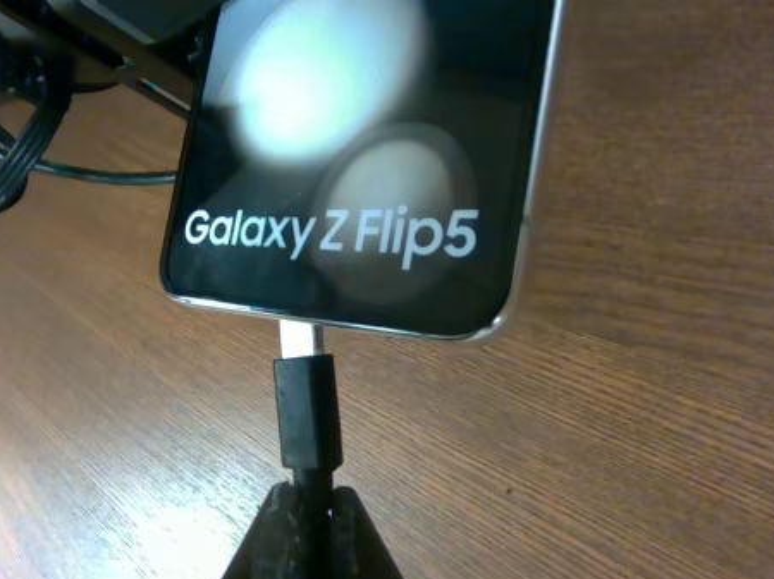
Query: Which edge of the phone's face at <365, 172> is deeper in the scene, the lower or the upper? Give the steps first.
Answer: Normal (right, down, forward): (-0.41, -0.17, -0.90)
Result: upper
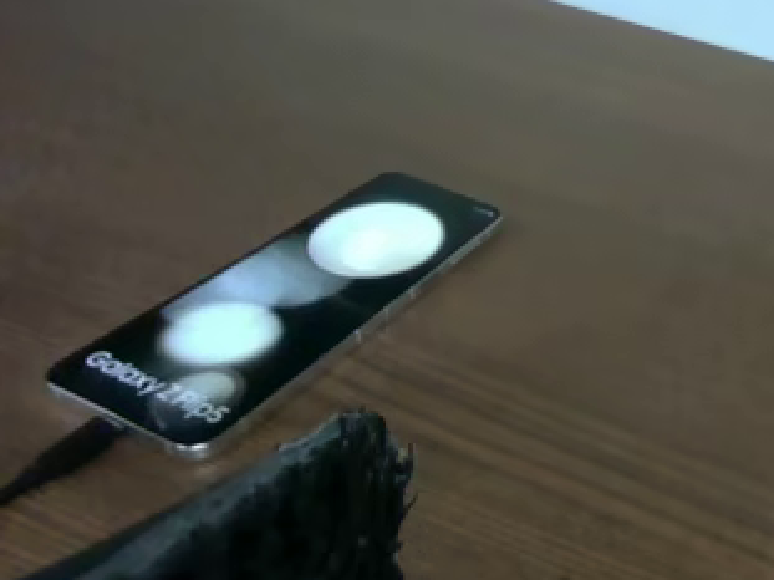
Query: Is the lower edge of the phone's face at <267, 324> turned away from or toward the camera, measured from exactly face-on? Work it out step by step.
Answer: Normal (right, down, forward): (-0.08, -0.77, -0.63)
Result: toward
